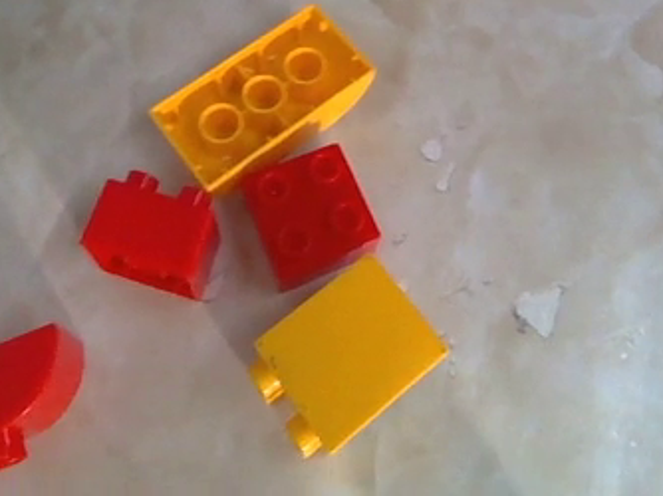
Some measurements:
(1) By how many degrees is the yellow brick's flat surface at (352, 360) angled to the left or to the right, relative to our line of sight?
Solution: 3 deg to the right
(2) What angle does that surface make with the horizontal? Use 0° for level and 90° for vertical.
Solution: 1 deg
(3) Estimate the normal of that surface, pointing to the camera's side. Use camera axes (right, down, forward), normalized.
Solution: x=0.04, y=-0.26, z=-0.97
